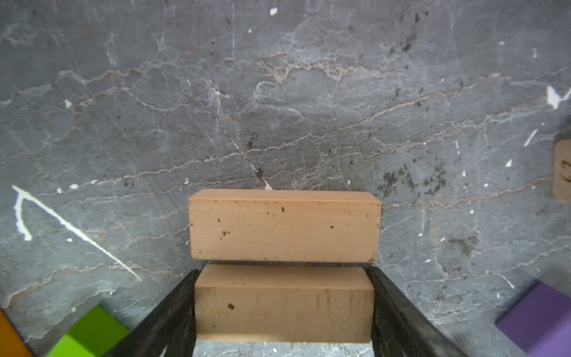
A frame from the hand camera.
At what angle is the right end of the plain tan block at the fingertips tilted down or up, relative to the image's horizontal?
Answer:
Down by 2 degrees.
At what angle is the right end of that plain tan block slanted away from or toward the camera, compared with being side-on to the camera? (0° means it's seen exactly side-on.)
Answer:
Away from the camera by 2 degrees.
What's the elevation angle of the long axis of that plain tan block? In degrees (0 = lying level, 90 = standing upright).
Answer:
1 degree.
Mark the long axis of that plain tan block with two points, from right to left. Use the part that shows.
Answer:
(377,309) and (191,303)
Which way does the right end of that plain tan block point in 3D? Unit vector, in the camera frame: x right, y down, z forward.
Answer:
(1.00, 0.04, 0.01)
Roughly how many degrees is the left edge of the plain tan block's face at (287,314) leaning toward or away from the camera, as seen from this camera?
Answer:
Toward the camera by 1 degree.
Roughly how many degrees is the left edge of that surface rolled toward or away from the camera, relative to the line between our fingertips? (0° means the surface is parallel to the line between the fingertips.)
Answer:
0 degrees.
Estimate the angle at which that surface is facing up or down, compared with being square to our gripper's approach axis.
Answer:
Up by 21 degrees.
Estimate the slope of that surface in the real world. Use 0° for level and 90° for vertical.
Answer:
3 degrees.
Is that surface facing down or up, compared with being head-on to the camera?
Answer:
Down.
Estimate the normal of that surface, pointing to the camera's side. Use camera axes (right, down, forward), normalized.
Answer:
(0.01, 0.15, -0.99)
